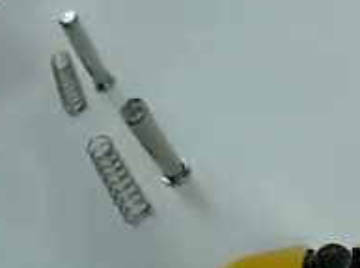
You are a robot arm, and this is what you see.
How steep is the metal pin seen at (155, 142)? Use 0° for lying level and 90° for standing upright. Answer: 88 deg.
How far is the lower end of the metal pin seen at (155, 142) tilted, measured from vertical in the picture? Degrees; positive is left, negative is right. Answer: -36
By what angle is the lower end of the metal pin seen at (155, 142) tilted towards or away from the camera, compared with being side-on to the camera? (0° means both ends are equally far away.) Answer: Away by 52 deg.
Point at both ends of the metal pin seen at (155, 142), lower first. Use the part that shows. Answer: (184, 181) and (127, 101)
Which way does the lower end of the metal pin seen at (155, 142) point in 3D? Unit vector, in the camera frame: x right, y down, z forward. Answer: [0.32, 0.52, 0.79]
